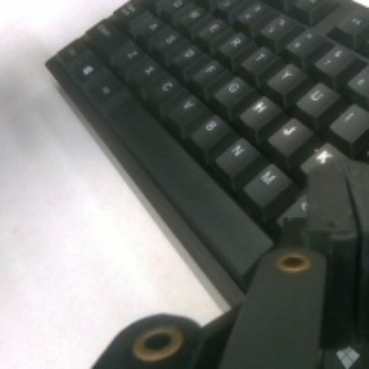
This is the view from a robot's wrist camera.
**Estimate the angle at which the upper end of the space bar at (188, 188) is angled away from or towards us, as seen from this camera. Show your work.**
Ends: upper (111, 98); lower (261, 271)
Axis, lower to upper (right, down, forward): [-0.47, -0.56, 0.68]
Result: Away by 46°

